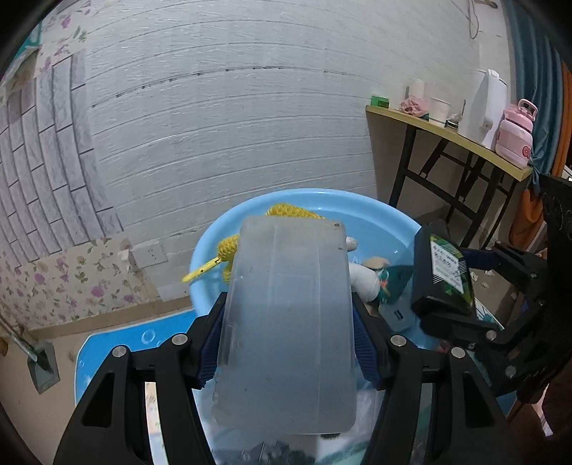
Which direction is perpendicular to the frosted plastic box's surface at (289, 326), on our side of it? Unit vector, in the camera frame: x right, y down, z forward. [0.12, -0.67, -0.73]
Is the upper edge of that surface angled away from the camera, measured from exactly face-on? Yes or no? Yes
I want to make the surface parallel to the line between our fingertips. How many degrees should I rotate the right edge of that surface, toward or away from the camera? Turn it 6 deg toward the camera
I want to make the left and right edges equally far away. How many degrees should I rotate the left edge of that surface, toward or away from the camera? Turn it 8 deg away from the camera
